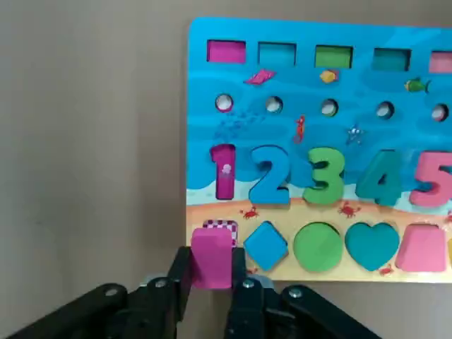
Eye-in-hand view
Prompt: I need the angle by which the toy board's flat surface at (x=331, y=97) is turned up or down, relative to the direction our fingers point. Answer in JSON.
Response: {"direction": "up", "degrees": 1}

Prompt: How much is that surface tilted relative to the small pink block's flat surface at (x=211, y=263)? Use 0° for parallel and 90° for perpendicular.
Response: 1 deg.

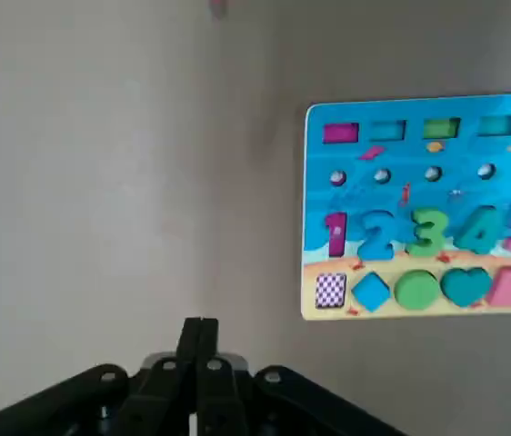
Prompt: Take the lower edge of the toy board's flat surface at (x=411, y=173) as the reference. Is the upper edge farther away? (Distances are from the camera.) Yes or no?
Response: No.

